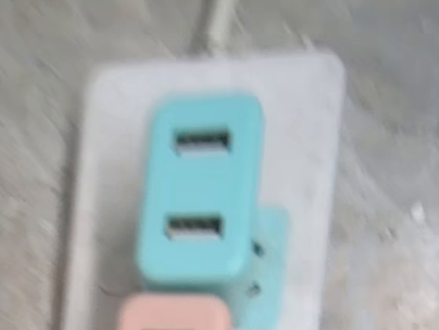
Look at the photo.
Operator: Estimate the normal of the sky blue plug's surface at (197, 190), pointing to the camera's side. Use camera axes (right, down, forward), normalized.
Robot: (0.01, -0.49, -0.87)
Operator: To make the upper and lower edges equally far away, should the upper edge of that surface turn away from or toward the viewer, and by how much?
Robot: turn it 28° toward the viewer
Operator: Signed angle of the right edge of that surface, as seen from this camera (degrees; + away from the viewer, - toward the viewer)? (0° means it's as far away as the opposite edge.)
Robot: -1
